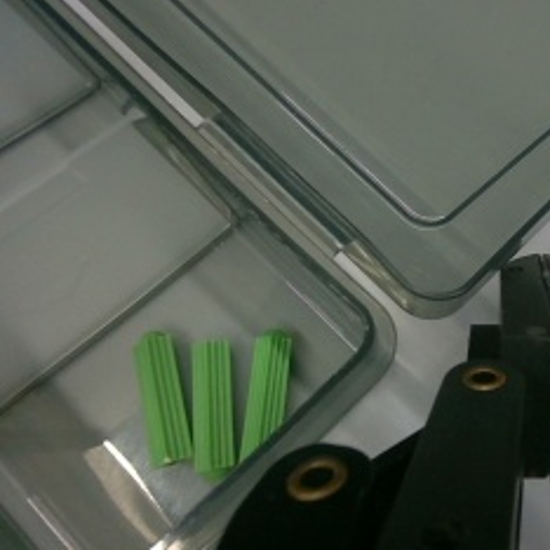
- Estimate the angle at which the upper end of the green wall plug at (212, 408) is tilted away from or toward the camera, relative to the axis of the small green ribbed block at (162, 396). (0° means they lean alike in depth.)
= Toward by 7 degrees.
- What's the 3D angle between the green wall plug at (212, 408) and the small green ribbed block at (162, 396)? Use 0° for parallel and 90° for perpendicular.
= 11 degrees.
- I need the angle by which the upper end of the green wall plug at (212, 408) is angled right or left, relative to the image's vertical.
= Left by 1 degree.
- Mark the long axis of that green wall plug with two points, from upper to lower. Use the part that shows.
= (211, 341) and (214, 479)
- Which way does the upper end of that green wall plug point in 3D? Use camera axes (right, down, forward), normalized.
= [-0.05, -0.95, 0.30]
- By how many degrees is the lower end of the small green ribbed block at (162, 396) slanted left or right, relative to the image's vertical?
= Right by 10 degrees.
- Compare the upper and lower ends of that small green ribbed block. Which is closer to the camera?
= Lower.
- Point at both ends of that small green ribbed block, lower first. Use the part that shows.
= (173, 462) and (150, 332)
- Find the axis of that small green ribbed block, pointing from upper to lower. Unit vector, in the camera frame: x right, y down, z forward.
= [0.22, 0.90, -0.38]
